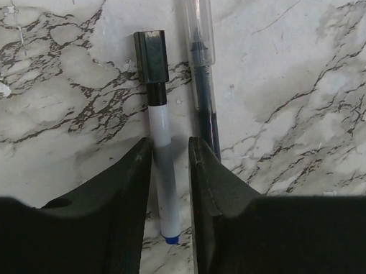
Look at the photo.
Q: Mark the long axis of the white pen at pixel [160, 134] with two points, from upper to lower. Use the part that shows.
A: [150, 31] and [171, 244]
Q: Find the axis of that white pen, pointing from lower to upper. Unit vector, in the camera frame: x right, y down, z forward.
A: (-0.07, -0.93, -0.35)
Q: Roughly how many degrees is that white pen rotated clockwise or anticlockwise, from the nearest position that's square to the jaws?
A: anticlockwise by 5 deg
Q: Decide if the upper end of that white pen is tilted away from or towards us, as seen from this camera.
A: towards
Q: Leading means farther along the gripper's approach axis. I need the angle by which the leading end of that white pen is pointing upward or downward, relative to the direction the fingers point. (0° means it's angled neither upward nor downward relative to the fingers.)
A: up by 55 deg
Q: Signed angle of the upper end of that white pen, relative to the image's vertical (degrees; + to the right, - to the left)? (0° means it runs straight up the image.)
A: -6
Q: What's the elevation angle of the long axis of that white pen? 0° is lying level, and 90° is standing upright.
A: 5 deg
